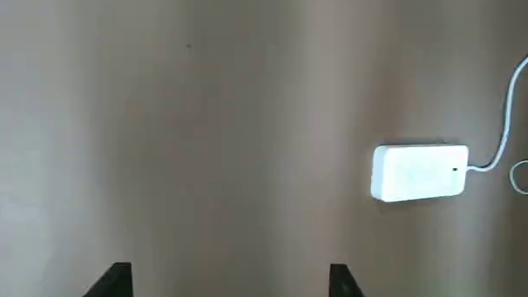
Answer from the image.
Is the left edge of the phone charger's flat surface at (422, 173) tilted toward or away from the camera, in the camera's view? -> toward the camera
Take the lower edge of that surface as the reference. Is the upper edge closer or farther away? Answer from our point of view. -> closer
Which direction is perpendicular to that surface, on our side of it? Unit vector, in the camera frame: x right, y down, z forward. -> x=0.40, y=0.12, z=-0.91
